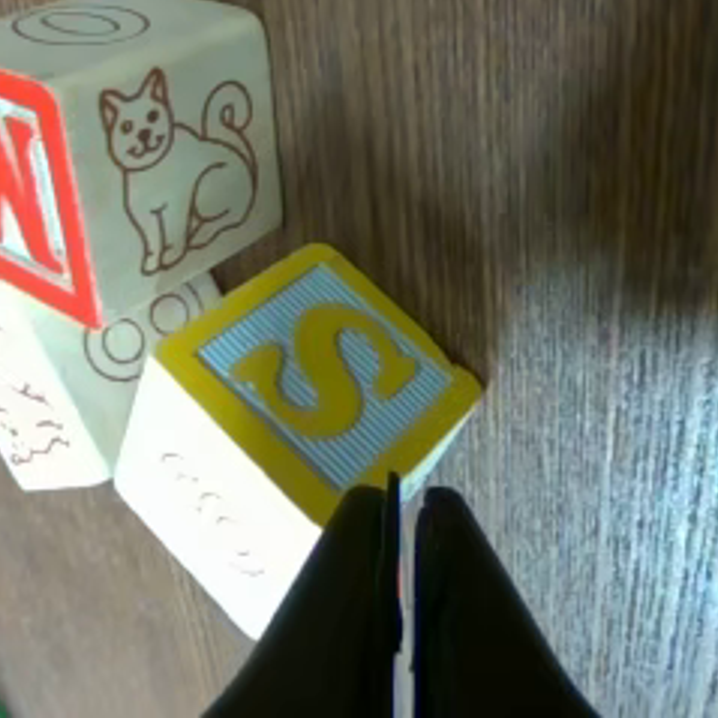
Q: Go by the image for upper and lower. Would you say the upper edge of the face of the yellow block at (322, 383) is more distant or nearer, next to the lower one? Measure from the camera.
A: More distant
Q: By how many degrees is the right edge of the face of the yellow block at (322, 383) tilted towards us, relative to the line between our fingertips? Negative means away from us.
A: -19
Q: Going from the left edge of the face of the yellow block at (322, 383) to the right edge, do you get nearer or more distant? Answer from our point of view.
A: More distant
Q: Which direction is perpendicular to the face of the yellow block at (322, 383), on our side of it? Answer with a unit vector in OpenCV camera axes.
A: (0.30, -0.55, -0.78)
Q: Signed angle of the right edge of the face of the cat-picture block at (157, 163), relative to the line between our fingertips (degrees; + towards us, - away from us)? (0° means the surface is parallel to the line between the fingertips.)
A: -53
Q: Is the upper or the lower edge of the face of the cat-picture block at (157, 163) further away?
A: Lower
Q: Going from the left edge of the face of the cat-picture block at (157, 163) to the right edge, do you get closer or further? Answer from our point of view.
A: Further
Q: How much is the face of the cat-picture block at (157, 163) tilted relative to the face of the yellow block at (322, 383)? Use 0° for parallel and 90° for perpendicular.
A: 63 degrees
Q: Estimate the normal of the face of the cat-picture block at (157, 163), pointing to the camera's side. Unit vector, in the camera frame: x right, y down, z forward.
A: (0.77, 0.34, -0.54)
